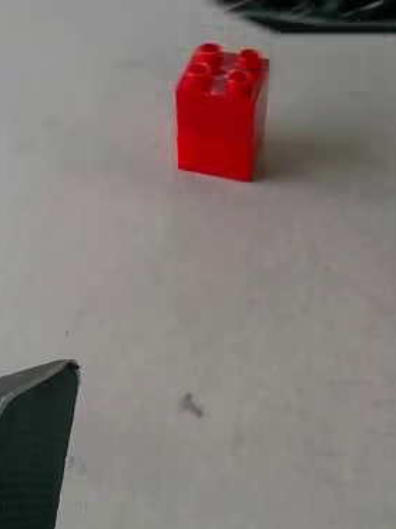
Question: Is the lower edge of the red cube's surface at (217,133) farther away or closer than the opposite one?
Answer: Farther away

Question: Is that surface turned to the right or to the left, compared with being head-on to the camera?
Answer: Left

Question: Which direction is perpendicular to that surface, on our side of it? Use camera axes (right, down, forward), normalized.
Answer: x=-0.31, y=0.59, z=-0.74

